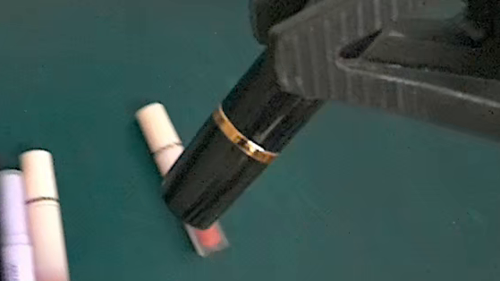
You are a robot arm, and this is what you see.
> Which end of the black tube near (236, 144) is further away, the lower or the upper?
lower
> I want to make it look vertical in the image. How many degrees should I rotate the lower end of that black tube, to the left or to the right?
turn it right by 38°
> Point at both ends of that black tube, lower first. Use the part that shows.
(178, 217) and (295, 69)
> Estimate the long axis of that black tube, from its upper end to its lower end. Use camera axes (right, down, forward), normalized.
x=-0.55, y=0.68, z=0.48
